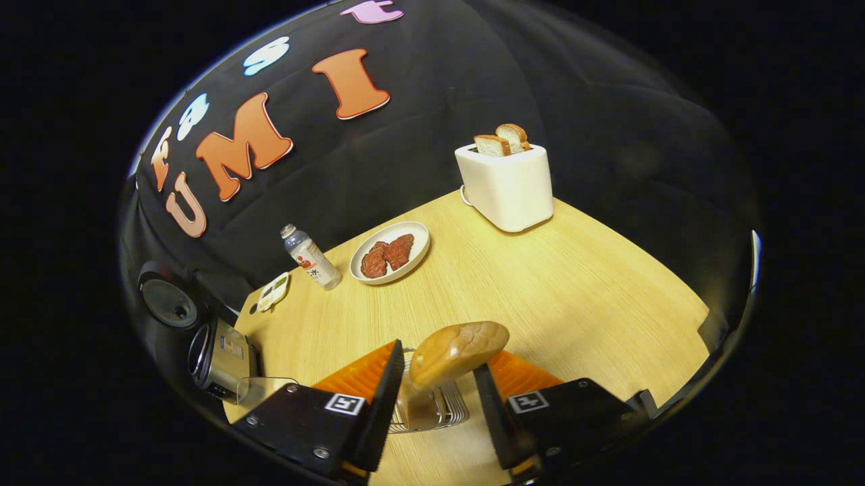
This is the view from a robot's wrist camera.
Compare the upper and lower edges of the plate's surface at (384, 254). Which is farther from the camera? the upper edge
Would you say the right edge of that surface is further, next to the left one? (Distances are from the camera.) no
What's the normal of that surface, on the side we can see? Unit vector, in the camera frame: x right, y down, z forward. [-0.36, -0.72, -0.60]
